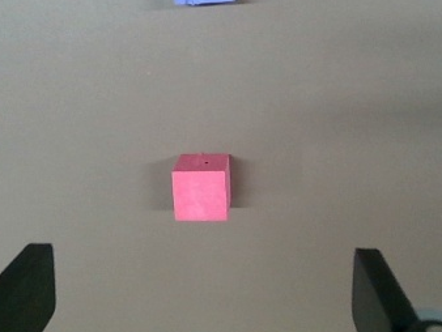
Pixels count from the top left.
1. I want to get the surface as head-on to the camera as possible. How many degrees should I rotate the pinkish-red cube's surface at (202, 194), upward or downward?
turn it 22 degrees up
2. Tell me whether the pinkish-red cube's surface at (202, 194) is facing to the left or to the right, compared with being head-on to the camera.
left
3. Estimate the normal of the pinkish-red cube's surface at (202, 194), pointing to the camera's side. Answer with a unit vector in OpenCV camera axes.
(-0.10, 0.33, -0.94)
